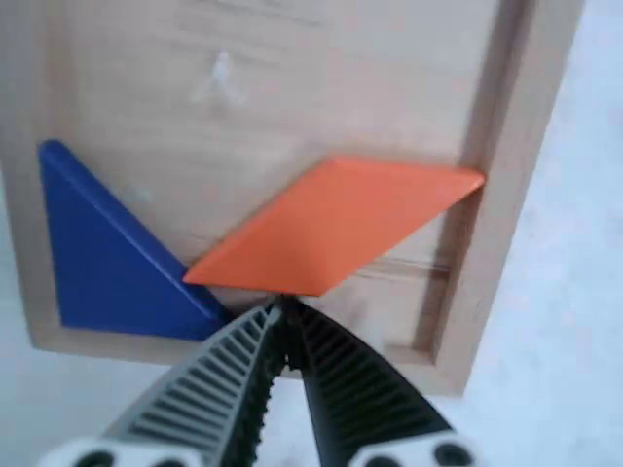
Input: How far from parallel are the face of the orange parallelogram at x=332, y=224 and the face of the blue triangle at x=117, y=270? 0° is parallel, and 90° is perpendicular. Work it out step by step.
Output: Normal (right, down, forward): (-0.03, 0.40, -0.92)
Other normal: (-0.06, 0.37, -0.93)
Result: 3 deg
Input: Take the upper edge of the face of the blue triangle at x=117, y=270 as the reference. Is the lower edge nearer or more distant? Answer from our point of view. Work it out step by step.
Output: Normal (right, down, forward): (-0.06, 0.37, -0.93)
Result: more distant
